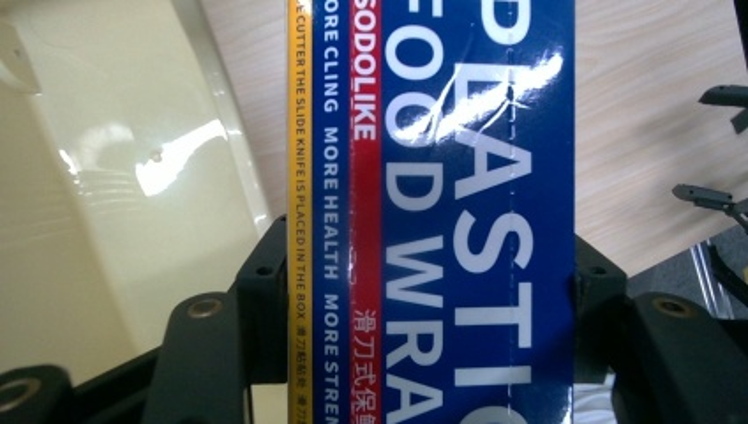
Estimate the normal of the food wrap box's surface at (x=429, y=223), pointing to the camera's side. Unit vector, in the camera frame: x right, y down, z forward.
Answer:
x=0.05, y=0.02, z=-1.00
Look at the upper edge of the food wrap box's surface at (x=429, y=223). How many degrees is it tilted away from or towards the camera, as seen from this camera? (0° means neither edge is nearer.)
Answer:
3 degrees towards.
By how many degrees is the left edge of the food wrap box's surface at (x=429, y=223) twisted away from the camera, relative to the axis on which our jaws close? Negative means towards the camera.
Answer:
-3
